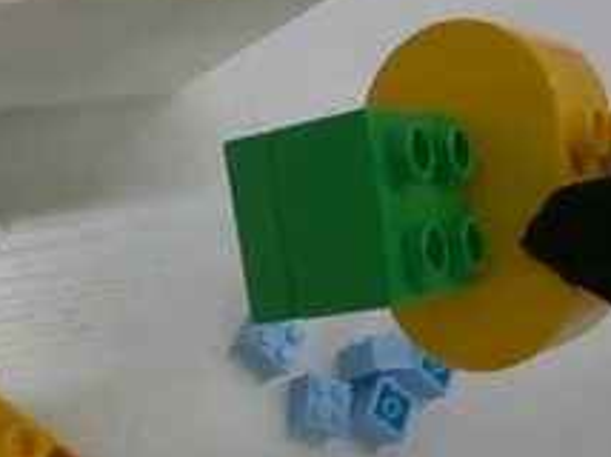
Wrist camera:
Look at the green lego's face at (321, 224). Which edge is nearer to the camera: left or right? right
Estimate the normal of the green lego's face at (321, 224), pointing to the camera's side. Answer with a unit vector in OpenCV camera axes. (-0.54, 0.05, -0.84)
